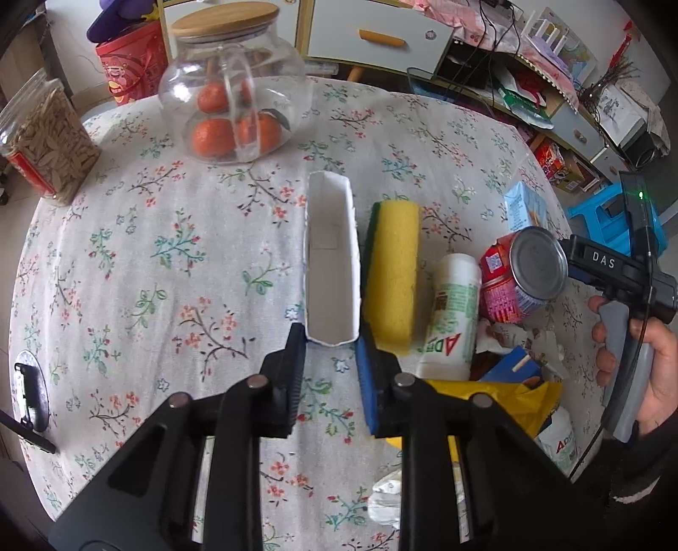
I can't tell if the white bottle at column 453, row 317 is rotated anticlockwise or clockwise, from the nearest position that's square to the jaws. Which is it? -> clockwise
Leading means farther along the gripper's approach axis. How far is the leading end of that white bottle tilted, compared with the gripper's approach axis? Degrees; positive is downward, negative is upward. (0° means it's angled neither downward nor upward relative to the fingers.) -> -51
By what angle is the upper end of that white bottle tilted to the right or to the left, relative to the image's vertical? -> 8 degrees to the right
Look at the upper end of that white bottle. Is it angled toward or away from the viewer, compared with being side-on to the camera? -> away from the viewer
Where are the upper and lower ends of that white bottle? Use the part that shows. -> column 459, row 253 and column 442, row 381
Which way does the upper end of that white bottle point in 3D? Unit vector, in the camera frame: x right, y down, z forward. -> (0.27, -0.89, 0.38)
